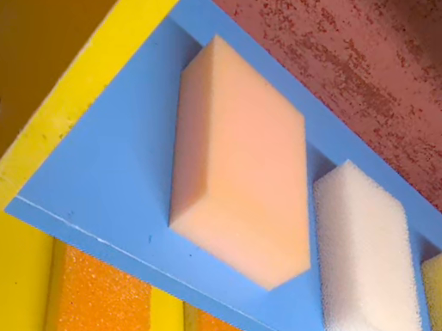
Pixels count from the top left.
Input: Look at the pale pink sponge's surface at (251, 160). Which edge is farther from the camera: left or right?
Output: The right edge
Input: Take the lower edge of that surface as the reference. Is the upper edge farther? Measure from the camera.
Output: Yep
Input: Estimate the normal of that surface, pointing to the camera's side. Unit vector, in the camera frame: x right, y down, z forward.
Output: [0.67, -0.50, -0.55]
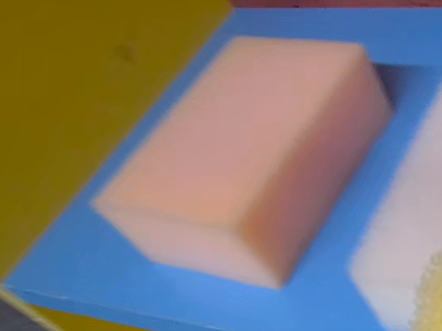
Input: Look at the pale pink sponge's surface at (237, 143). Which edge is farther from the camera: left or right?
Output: The left edge
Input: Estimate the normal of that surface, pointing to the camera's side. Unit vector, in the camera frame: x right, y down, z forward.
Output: [-0.51, -0.72, -0.46]
